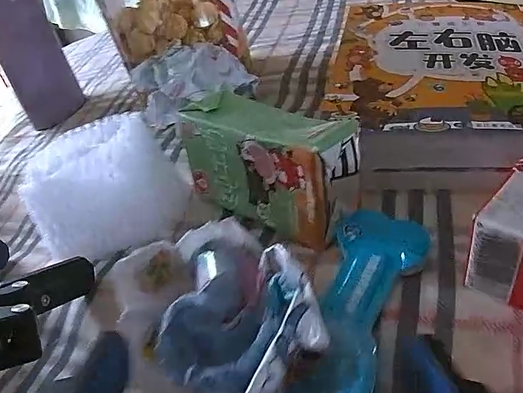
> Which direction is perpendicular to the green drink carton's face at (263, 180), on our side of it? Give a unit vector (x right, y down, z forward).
x=-0.69, y=0.44, z=-0.58
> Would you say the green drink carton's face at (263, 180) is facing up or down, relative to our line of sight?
down
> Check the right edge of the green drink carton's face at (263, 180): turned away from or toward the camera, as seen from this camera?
toward the camera
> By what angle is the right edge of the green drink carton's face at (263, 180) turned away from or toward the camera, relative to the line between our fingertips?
toward the camera by 44°
